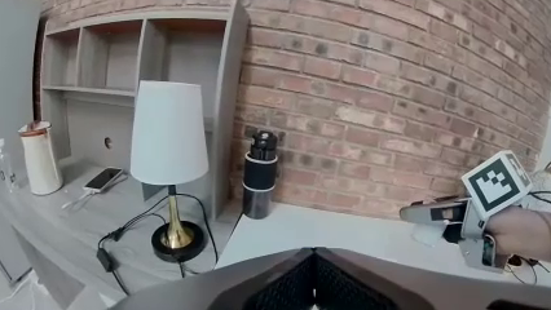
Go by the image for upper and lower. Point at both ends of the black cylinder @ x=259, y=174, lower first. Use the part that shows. x=254, y=218 and x=266, y=131
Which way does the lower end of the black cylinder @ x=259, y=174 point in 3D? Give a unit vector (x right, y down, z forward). [-0.15, 0.95, 0.27]
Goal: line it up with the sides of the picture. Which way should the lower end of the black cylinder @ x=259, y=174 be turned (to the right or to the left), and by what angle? turn it 7° right
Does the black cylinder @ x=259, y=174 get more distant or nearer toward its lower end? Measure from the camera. more distant
